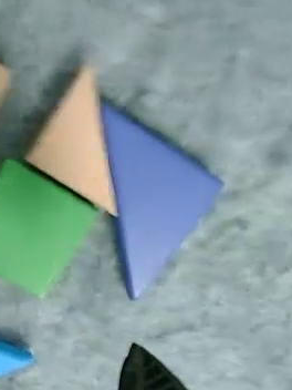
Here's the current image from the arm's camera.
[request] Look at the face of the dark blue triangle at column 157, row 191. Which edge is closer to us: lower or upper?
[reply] upper
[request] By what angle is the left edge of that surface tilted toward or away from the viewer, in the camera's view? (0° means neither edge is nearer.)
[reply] 18° toward
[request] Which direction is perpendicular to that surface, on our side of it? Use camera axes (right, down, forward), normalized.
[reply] (0.29, 0.19, -0.94)
